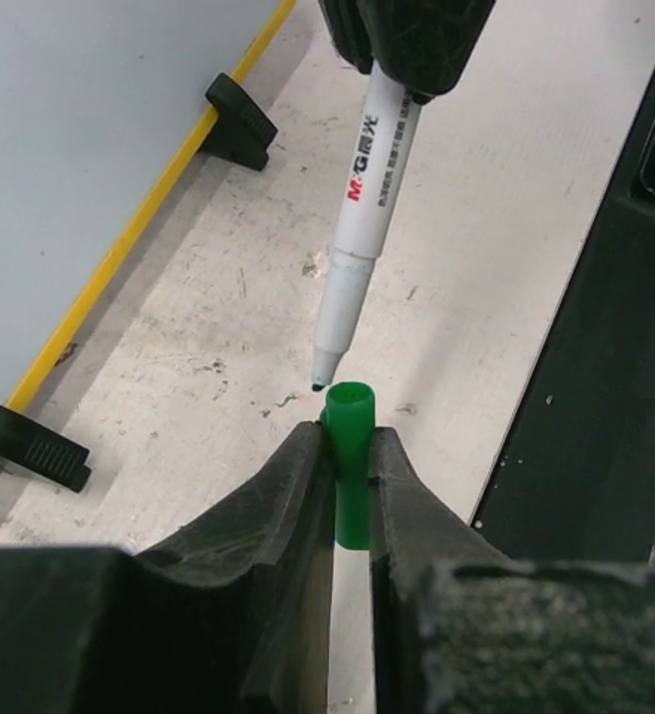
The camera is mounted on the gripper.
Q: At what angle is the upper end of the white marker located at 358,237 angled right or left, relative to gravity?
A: right by 4°
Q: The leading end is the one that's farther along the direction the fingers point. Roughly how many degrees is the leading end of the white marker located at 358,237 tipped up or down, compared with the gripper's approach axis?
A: up by 66°
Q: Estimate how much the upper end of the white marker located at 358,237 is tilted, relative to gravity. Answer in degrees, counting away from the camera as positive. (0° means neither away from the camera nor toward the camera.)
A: 38
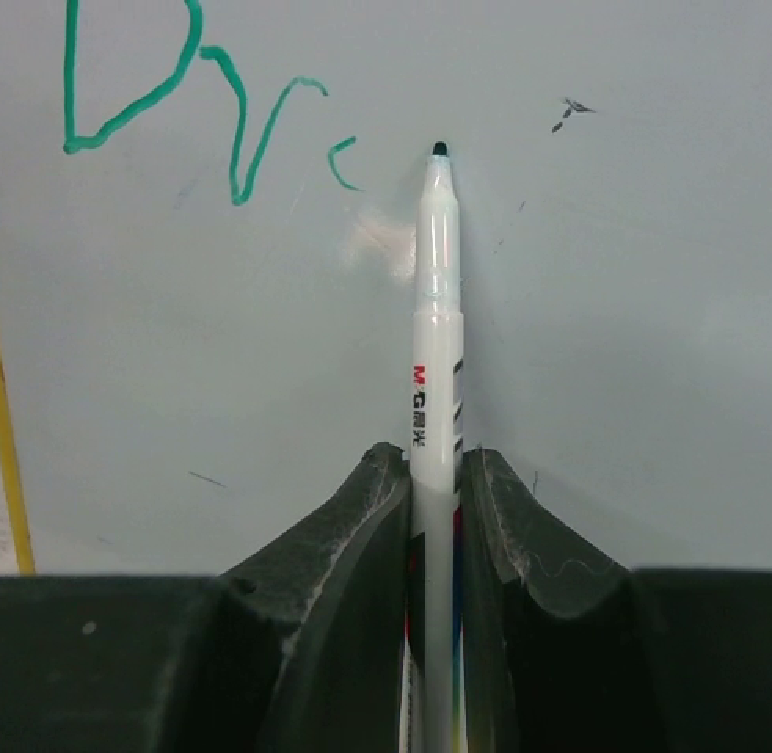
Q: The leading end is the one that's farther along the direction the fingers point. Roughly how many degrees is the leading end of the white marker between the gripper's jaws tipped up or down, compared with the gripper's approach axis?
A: up by 33°
